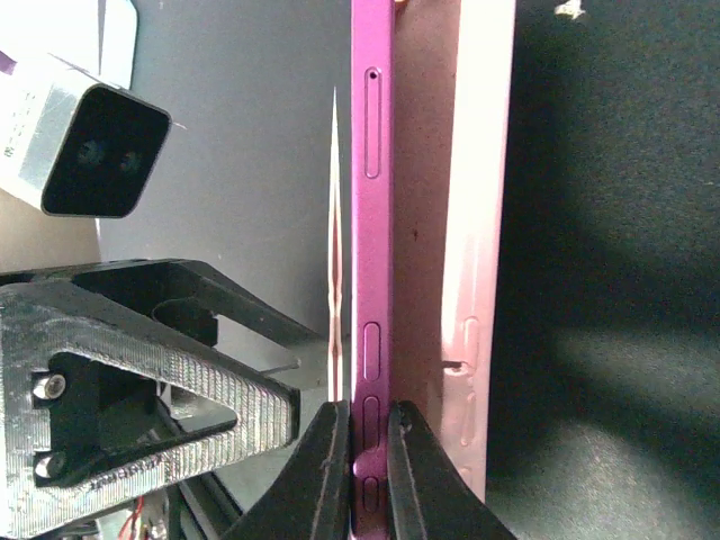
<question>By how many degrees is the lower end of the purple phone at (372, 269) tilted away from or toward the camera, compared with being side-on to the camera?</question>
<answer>5 degrees away from the camera</answer>
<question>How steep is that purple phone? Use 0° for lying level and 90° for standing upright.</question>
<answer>0 degrees</answer>
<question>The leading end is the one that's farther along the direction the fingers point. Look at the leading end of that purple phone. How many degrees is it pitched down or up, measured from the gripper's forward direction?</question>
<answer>68 degrees up</answer>
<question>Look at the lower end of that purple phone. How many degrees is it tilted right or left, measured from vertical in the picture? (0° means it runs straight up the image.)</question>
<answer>1 degree left</answer>
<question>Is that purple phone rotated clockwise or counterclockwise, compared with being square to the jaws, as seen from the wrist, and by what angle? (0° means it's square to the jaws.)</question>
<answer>1 degree clockwise</answer>
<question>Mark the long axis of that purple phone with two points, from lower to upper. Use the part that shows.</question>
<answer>(368, 537) and (376, 0)</answer>
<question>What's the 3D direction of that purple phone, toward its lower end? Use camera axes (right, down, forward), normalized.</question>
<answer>x=-0.01, y=1.00, z=0.07</answer>
